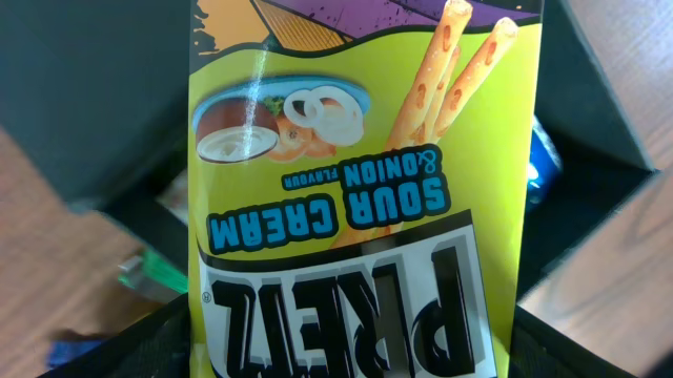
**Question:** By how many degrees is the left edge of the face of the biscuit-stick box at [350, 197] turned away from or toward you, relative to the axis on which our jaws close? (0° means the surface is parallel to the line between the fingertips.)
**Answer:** away by 2 degrees

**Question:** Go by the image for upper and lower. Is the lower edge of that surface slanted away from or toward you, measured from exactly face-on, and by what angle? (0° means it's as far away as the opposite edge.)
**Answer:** away by 2 degrees

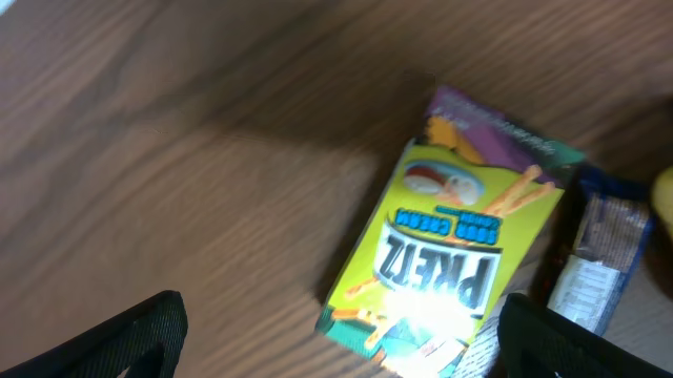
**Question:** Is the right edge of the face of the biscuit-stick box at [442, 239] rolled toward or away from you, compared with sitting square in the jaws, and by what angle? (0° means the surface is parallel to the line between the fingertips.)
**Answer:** toward by 6 degrees

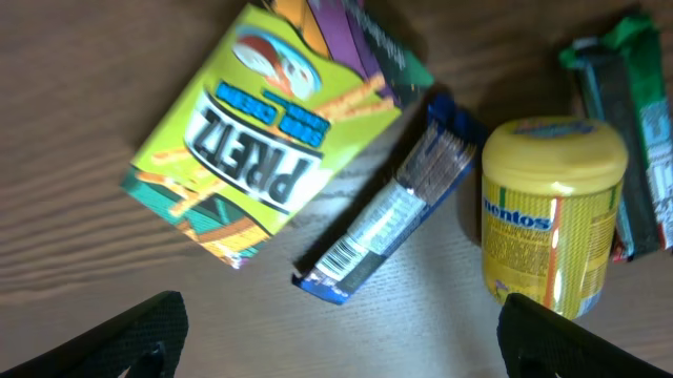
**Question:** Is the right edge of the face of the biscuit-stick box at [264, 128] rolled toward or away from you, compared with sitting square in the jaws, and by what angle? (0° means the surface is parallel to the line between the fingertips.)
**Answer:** toward by 1 degree

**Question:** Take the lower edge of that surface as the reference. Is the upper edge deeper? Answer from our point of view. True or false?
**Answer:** false

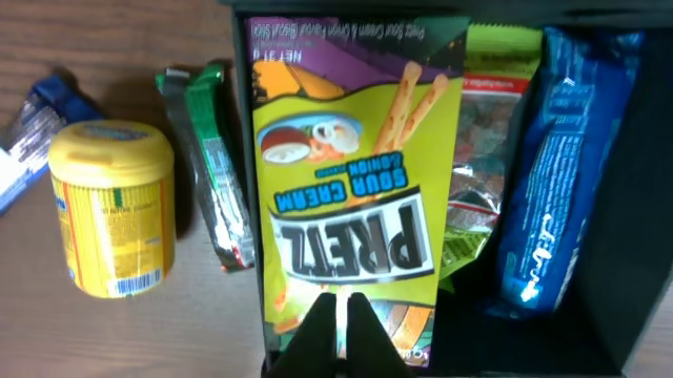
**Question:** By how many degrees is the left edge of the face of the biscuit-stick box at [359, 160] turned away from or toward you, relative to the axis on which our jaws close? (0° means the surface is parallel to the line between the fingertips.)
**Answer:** away by 5 degrees

